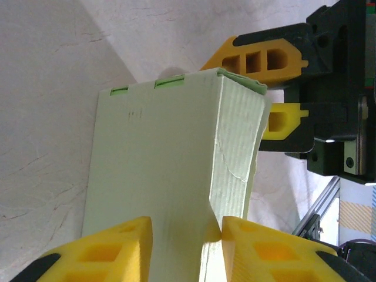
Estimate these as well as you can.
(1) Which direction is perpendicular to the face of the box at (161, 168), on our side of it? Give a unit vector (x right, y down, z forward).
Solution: (-0.67, -0.11, -0.73)
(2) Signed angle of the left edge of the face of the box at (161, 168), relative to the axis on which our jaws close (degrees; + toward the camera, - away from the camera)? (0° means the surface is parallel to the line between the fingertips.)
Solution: -43
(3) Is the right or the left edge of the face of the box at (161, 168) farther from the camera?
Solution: left
